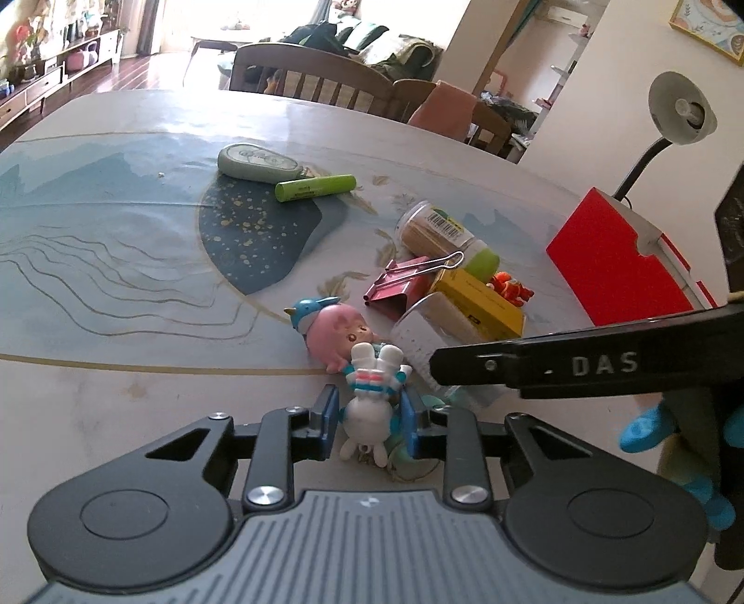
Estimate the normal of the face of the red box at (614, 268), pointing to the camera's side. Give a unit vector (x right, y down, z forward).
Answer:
[-0.91, -0.05, -0.40]
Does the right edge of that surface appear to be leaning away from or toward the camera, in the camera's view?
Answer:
Toward the camera
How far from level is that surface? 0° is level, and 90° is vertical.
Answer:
90°
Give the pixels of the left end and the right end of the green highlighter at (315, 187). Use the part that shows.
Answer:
(274, 194) and (356, 182)
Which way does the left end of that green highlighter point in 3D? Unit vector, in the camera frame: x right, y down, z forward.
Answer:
[-0.72, 0.31, -0.63]
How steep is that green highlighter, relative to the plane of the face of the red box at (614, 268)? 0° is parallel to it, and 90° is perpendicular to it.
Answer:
63°
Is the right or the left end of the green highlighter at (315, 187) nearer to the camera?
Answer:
The left end
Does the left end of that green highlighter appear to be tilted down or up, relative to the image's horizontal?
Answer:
Down
